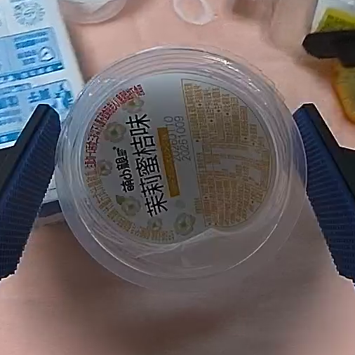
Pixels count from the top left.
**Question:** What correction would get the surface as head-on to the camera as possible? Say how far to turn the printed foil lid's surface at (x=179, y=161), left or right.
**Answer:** turn it 3 degrees left

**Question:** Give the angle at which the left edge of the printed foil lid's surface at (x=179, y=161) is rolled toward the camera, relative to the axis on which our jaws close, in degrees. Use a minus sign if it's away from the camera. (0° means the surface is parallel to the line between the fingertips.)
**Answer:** 1

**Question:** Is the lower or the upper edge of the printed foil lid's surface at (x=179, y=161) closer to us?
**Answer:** upper

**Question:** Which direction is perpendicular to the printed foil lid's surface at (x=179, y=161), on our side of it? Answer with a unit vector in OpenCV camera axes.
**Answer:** [0.04, 0.20, -0.98]

